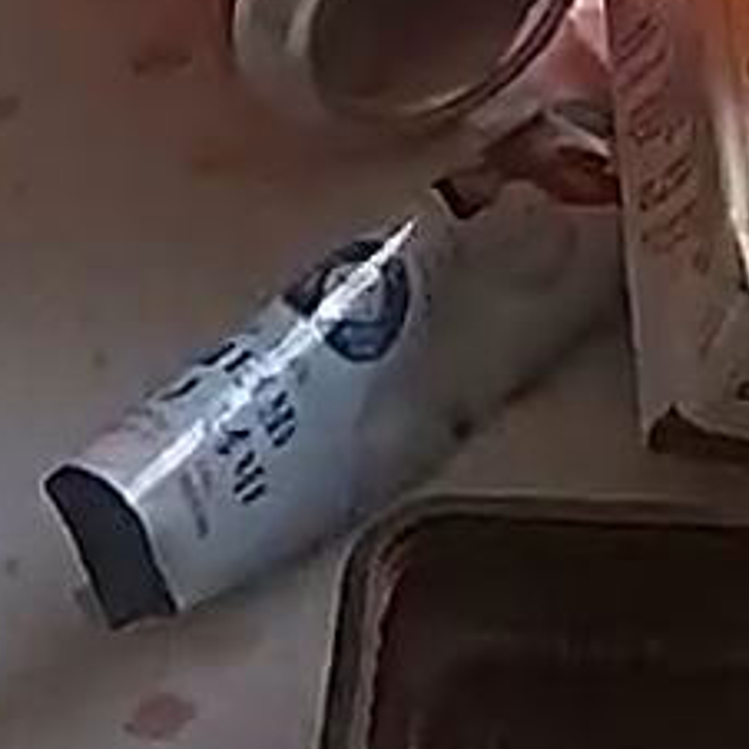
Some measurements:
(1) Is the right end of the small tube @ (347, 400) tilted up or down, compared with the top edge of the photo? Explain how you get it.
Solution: Ends: right (609, 207); left (83, 589)
Result: up
